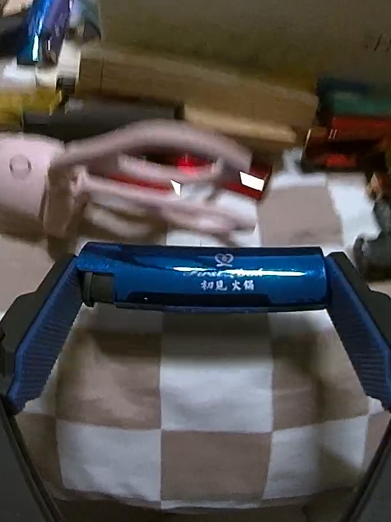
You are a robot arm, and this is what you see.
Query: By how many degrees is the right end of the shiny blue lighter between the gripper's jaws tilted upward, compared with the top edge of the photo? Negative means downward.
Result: -1
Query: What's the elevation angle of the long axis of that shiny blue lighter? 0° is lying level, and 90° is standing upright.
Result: 2°
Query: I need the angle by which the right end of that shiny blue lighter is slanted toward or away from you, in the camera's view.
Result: 0°
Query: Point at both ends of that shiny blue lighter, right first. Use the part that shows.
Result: (327,277) and (73,273)
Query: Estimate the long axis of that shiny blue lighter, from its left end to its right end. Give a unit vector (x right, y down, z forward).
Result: (1.00, 0.02, -0.01)
